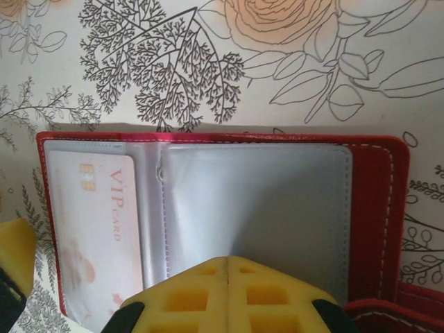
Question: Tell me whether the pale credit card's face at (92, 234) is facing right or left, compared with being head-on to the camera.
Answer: left

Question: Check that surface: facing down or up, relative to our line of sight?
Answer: down

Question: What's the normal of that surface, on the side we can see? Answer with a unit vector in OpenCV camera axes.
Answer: (-0.46, 0.17, -0.87)

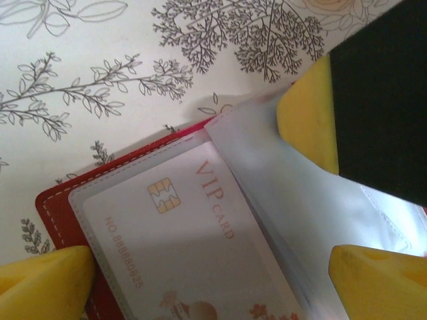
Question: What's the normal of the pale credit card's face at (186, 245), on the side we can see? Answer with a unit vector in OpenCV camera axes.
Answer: (0.15, -0.13, -0.98)

